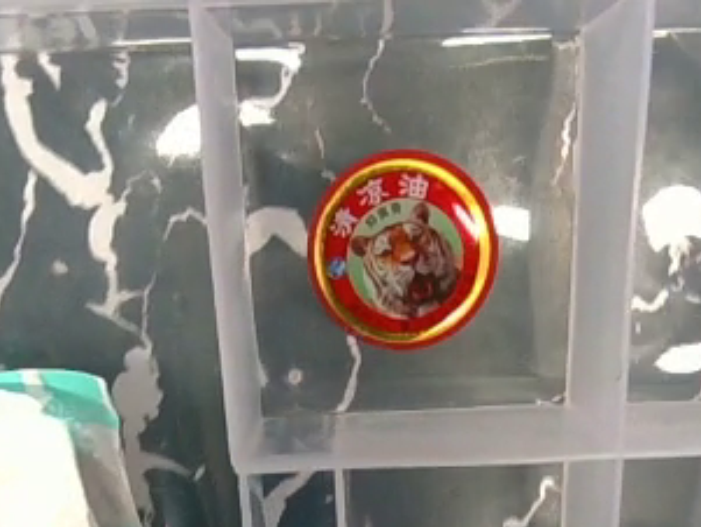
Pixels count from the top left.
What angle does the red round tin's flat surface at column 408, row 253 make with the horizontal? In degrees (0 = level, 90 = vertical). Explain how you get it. Normal (right, down, forward): [-0.10, -0.04, -0.99]
Up: [-0.02, 0.06, -1.00]
Result: 8 degrees
